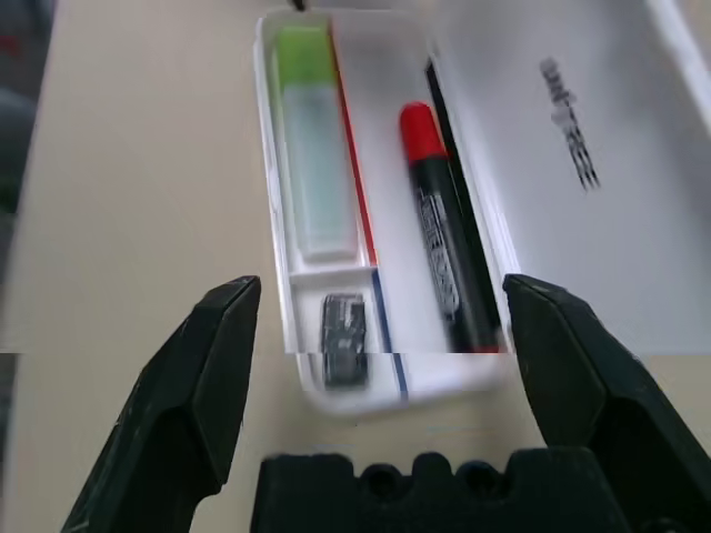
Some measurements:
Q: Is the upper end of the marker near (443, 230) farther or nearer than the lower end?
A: Farther.
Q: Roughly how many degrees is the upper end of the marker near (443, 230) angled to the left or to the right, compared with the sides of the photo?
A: Left by 13°.
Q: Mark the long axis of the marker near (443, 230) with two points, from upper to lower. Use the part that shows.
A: (412, 102) and (472, 356)
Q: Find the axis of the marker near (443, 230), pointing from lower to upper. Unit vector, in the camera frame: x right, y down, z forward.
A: (-0.15, -0.94, 0.32)
